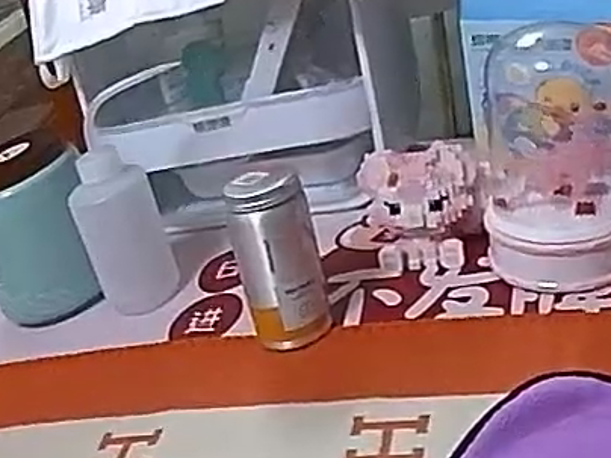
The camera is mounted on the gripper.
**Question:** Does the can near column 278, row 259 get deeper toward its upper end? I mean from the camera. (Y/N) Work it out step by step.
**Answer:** Ends: upper column 260, row 170; lower column 298, row 348
Axis, lower to upper (right, down, forward): [-0.20, -0.92, -0.33]
Result: N

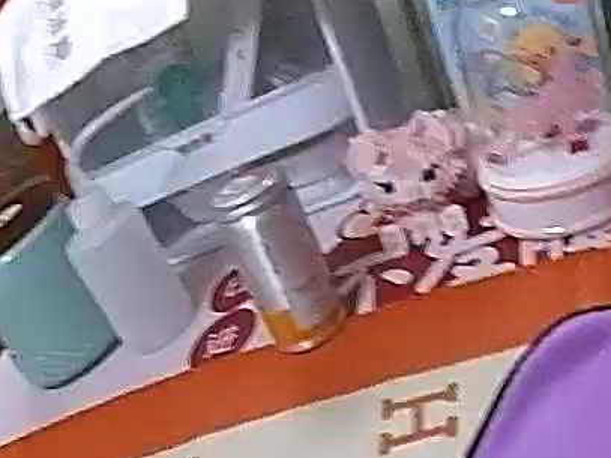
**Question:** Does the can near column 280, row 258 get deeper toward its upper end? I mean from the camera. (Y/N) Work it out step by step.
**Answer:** Ends: upper column 241, row 172; lower column 321, row 343
Axis, lower to upper (right, down, forward): [-0.41, -0.86, -0.31]
Result: N

